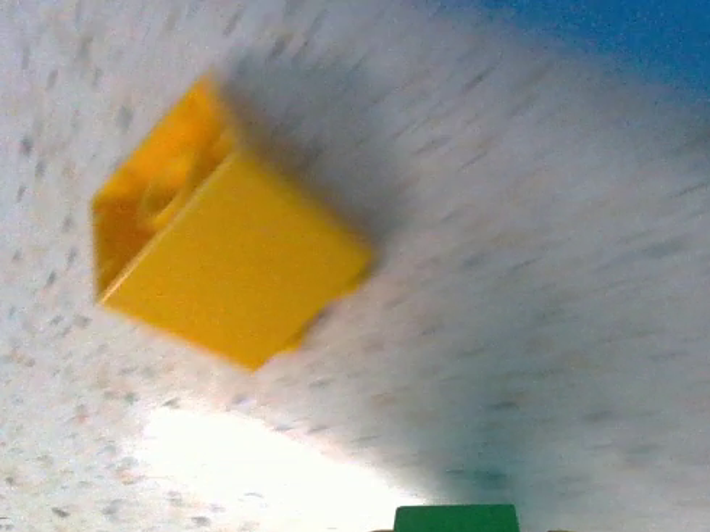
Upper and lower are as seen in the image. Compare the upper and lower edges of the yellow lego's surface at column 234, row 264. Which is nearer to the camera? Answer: Upper.
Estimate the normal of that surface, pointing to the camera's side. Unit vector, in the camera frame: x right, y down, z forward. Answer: (0.25, 0.53, -0.81)
